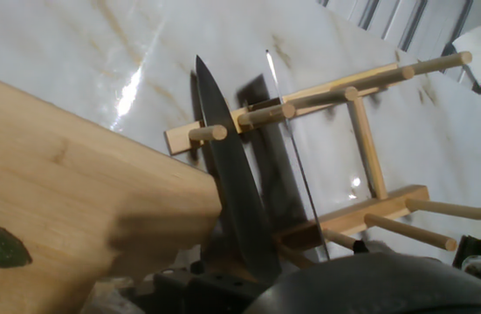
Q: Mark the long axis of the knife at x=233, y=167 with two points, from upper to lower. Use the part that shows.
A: x=199, y=55 and x=269, y=283
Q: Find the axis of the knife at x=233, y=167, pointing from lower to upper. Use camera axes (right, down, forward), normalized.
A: x=-0.29, y=-0.95, z=-0.09
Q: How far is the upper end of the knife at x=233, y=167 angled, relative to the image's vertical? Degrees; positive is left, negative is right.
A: 17
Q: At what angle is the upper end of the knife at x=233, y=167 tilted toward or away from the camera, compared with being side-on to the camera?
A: toward by 7 degrees
